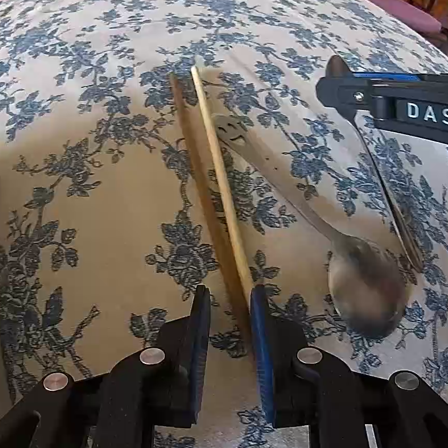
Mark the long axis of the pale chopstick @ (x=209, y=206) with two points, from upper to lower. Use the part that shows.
(x=170, y=72) and (x=250, y=339)

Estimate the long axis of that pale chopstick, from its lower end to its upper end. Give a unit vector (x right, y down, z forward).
(-0.27, -0.83, 0.49)

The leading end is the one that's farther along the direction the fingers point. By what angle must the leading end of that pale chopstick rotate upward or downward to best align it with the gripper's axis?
Turn it downward by 43 degrees.

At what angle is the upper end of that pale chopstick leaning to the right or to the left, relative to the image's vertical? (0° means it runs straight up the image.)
To the left by 17 degrees.

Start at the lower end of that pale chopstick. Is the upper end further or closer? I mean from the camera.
Further.

